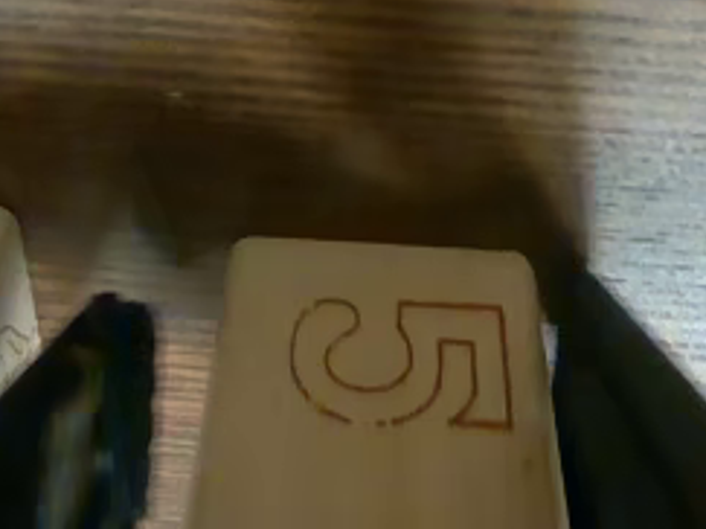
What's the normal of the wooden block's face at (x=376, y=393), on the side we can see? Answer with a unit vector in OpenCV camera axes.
[0.05, -0.63, -0.78]
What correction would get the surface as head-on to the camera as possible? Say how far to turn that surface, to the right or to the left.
turn it 4° left
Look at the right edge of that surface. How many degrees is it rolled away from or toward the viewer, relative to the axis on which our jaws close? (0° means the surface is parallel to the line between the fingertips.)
1° away
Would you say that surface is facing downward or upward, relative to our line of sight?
up
